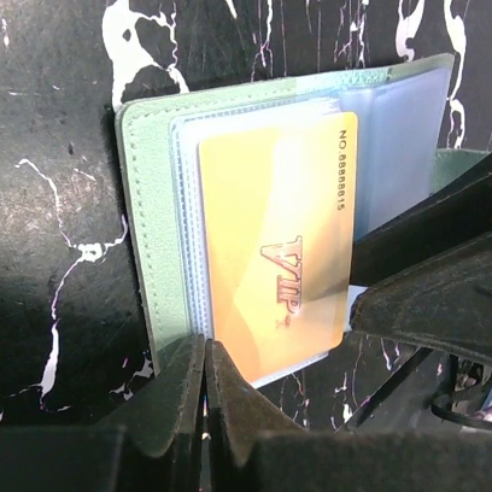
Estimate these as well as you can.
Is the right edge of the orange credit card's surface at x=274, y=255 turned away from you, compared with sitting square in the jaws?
yes
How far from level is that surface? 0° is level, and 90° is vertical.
13°
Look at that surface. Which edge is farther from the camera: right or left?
the right edge
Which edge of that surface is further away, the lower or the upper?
the lower edge
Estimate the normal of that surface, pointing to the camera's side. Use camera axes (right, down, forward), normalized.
x=0.54, y=0.29, z=-0.79
